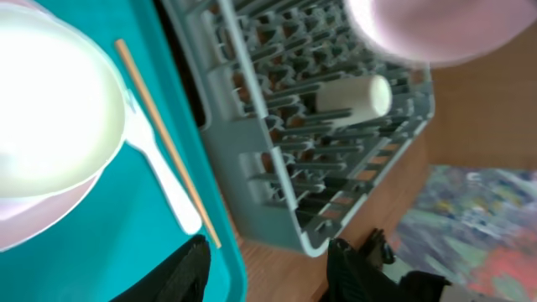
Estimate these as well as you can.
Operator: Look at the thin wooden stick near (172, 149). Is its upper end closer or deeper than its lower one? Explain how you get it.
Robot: Ends: upper (118, 39); lower (220, 247)
Axis, lower to upper (right, down, forward): [-0.33, -0.89, -0.31]
Result: closer
